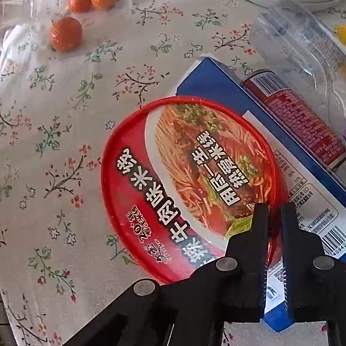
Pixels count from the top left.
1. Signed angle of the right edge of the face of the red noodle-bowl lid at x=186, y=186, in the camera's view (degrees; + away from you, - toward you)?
-28
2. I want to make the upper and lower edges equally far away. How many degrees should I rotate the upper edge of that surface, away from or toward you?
turn it 4 degrees away from me
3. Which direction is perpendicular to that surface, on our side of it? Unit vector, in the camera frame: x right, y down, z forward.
[-0.51, 0.01, -0.86]
